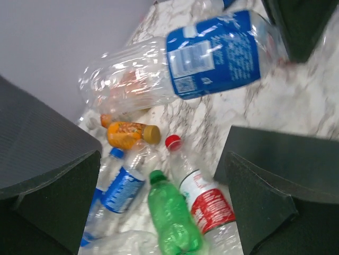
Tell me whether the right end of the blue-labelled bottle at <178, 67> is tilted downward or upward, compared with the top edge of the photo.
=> Up
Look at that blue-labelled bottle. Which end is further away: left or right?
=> Left
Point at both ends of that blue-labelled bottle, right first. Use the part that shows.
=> <284, 37> and <82, 94>
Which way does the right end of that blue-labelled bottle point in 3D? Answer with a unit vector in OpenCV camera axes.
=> [0.93, -0.18, -0.31]
